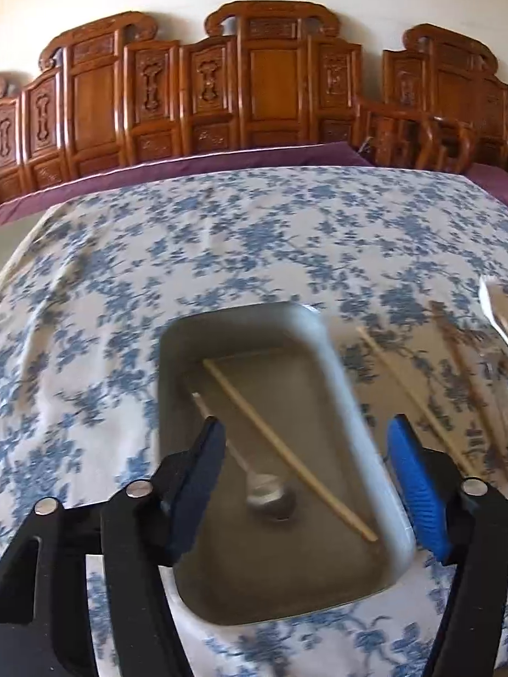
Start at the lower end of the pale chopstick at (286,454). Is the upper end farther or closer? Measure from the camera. farther
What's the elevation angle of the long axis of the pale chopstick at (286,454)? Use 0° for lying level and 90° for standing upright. 0 deg
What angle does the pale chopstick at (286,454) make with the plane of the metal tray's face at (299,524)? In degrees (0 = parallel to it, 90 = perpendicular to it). 0 deg
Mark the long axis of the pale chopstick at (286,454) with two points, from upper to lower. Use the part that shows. (204,358) and (375,542)
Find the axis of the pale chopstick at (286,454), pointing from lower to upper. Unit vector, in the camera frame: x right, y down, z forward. x=-0.58, y=-0.57, z=0.58
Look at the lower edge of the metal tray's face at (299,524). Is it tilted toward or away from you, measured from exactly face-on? toward me
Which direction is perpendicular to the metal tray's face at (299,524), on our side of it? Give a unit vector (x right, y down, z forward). x=-0.07, y=-0.67, z=-0.73
